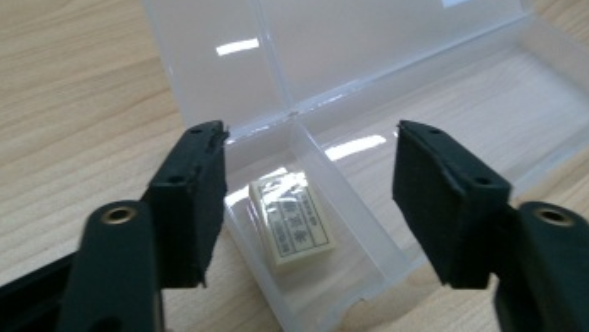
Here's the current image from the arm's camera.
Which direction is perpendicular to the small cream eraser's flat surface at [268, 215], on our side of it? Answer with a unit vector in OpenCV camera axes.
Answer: x=0.13, y=-0.55, z=-0.82
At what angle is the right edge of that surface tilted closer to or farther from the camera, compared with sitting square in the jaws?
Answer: Farther by 5°.
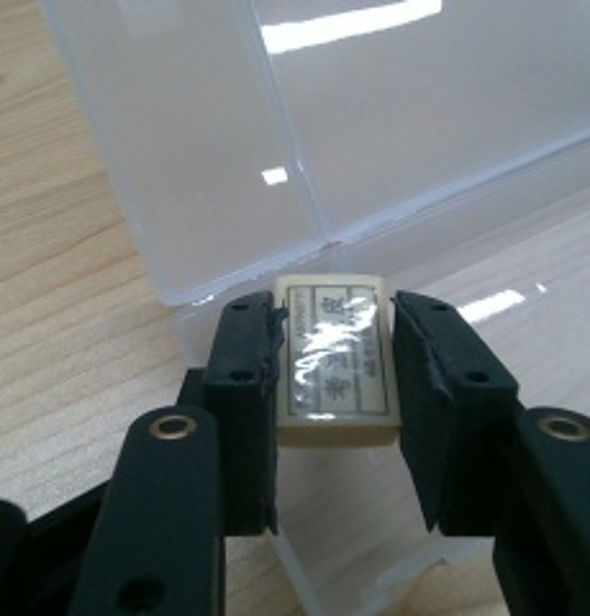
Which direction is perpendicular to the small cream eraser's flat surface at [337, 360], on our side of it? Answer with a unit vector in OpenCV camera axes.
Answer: x=0.07, y=-0.55, z=-0.84
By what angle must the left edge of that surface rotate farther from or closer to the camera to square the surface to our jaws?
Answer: Turn it farther from the camera by 2°.
